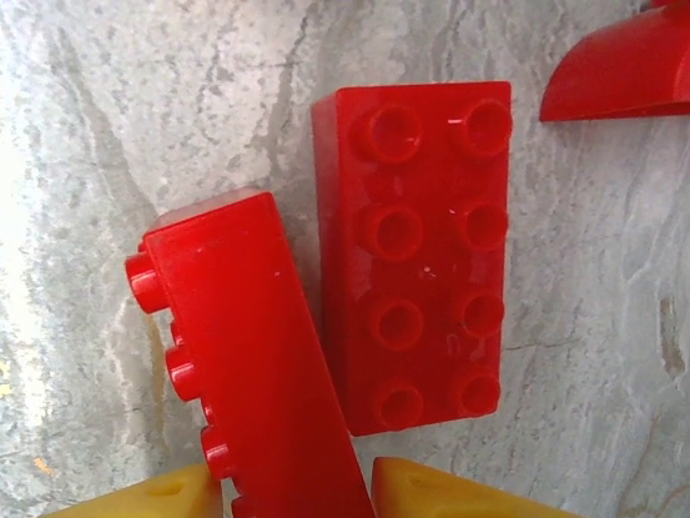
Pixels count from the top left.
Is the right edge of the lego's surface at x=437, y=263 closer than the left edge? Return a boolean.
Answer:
False
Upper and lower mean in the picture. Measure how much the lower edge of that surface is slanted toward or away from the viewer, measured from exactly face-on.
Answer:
11 degrees away from the viewer.
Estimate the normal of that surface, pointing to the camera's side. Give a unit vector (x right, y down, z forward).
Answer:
[0.24, 0.16, -0.96]
